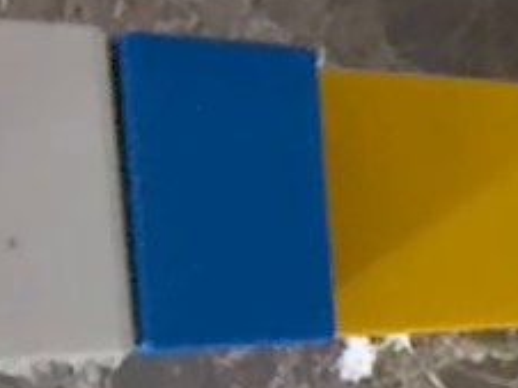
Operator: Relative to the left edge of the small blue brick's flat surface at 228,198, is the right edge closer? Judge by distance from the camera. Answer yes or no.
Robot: No
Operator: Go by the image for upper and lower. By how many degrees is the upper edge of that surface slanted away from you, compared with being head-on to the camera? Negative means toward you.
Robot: 0
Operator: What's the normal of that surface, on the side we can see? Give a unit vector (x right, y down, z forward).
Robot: (0.50, -0.01, -0.87)
